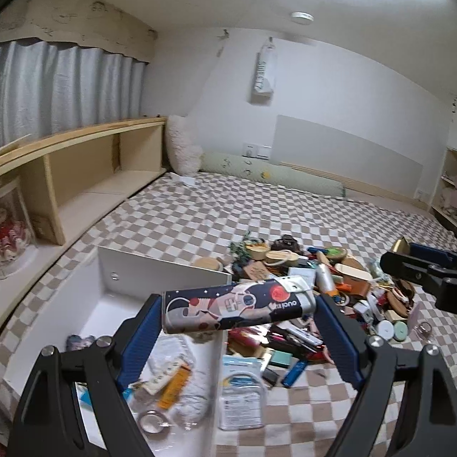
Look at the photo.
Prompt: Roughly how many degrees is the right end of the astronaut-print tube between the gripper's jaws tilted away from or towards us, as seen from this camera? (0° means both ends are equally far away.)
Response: away by 5 degrees

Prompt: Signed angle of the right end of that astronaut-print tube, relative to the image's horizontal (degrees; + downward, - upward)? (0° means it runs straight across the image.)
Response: -8

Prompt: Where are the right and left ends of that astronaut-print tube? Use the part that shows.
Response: column 313, row 292 and column 161, row 314

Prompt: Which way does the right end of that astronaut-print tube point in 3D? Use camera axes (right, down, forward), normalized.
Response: [0.99, -0.11, 0.08]

